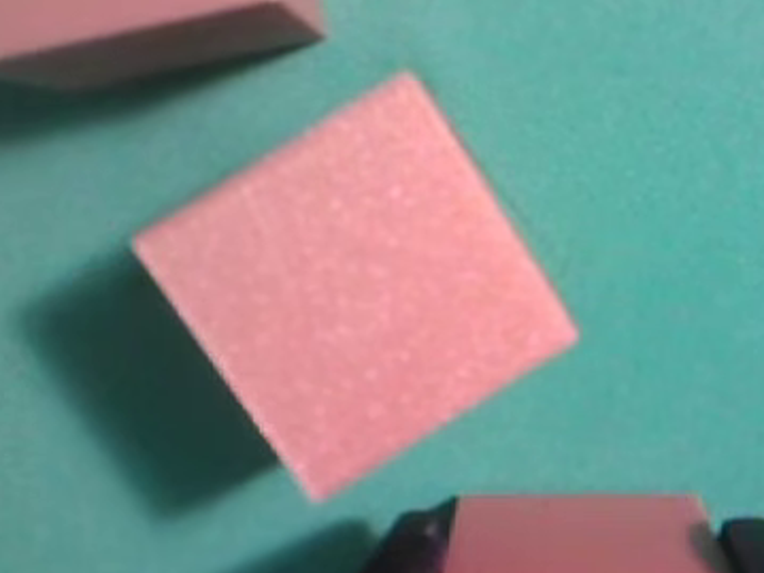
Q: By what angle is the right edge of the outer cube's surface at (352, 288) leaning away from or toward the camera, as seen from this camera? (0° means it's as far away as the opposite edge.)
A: Toward by 8°.
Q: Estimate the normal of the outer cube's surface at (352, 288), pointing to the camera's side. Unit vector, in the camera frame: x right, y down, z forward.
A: [-0.11, 0.12, -0.99]
